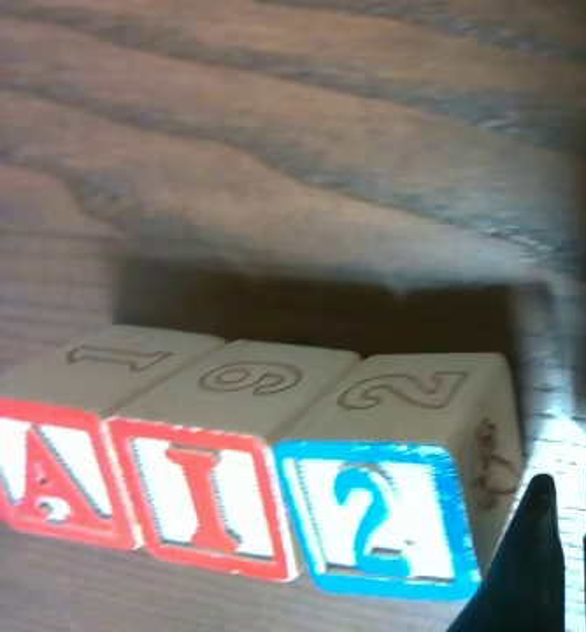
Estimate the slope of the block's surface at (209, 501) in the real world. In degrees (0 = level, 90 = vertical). 1 deg
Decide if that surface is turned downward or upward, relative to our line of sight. down
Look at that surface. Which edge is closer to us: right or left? right
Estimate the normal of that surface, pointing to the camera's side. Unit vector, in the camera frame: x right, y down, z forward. (-0.55, 0.34, -0.76)
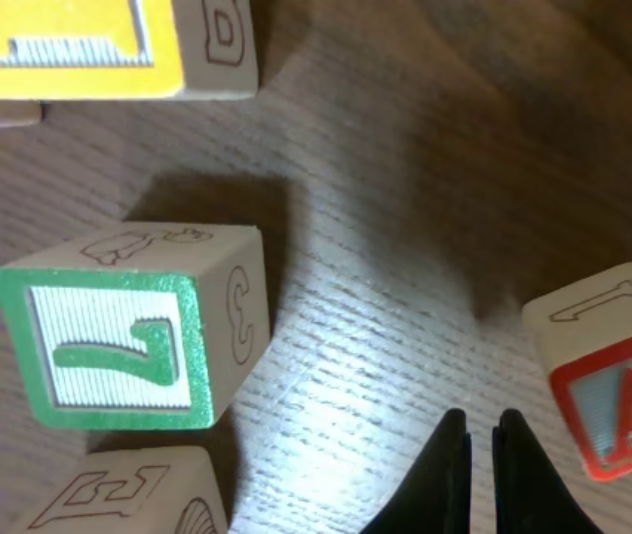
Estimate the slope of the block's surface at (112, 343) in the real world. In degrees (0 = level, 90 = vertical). 0 deg
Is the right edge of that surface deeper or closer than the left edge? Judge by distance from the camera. closer
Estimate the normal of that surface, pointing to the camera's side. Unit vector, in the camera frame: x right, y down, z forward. (-0.23, 0.32, -0.92)
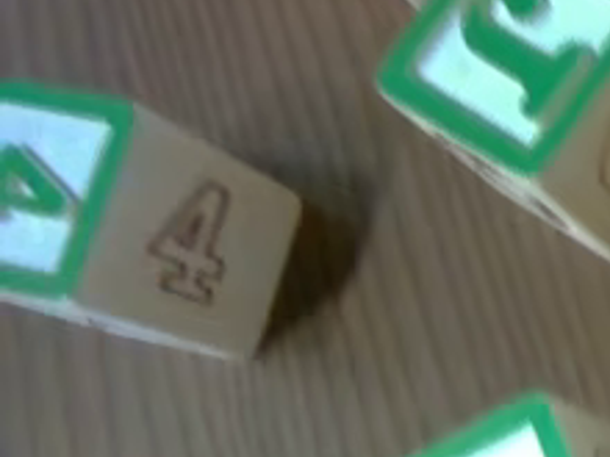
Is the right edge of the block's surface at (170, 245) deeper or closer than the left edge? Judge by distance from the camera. deeper
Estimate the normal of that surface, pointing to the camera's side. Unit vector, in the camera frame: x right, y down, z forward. (0.69, 0.08, -0.72)
